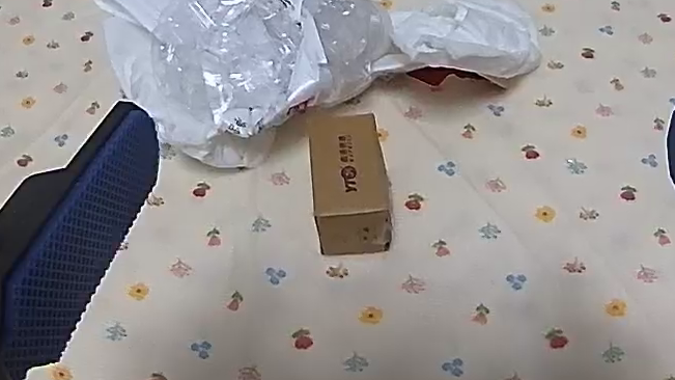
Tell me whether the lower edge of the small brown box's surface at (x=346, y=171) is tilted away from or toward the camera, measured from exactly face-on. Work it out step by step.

Normal (right, down, forward): x=-0.08, y=-0.54, z=-0.84
Result: toward

